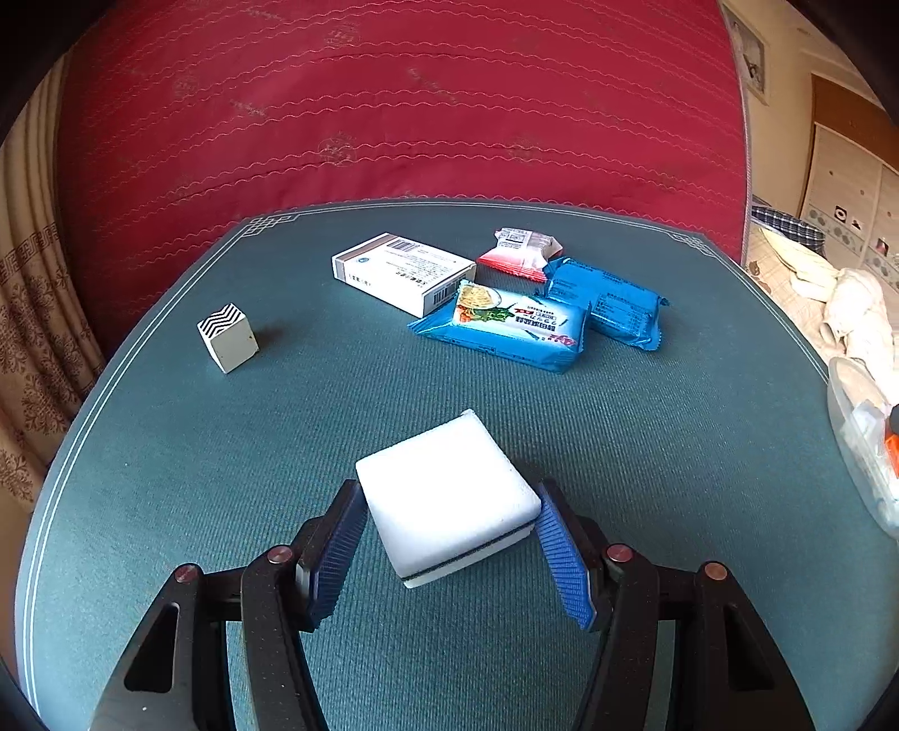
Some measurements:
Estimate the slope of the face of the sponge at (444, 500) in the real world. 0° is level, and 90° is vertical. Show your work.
Normal (right, down, forward): (-0.04, -0.73, -0.68)
Up: (0.02, -0.73, -0.68)
Result: 3°

